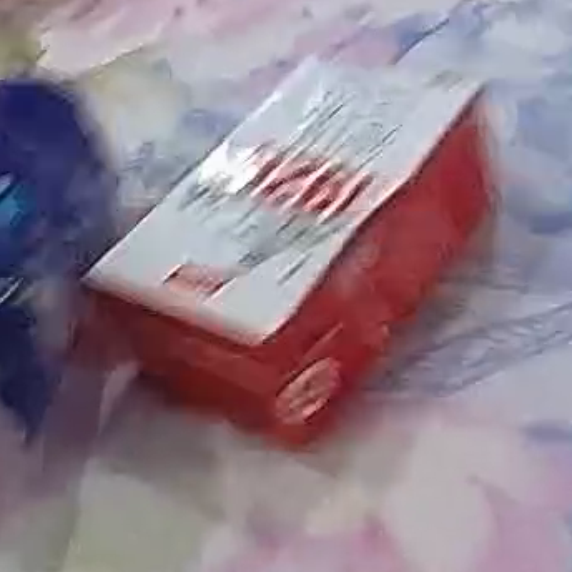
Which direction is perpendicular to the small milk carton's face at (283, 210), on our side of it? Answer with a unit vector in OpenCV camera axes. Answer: x=-0.22, y=-0.73, z=-0.65
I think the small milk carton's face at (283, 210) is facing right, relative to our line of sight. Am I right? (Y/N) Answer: N
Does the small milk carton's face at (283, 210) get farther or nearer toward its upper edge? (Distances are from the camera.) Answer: Farther
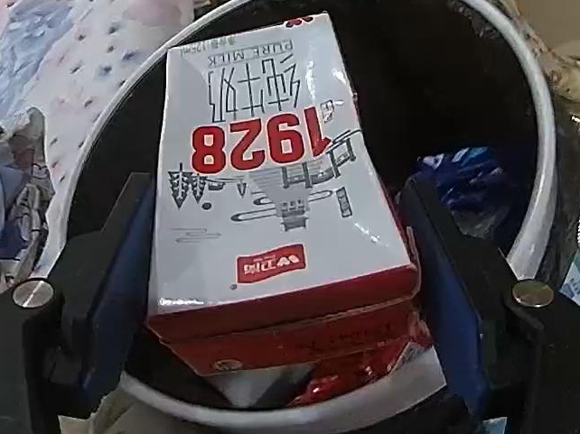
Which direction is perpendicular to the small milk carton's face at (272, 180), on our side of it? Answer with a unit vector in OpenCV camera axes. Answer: x=-0.19, y=-0.57, z=-0.80
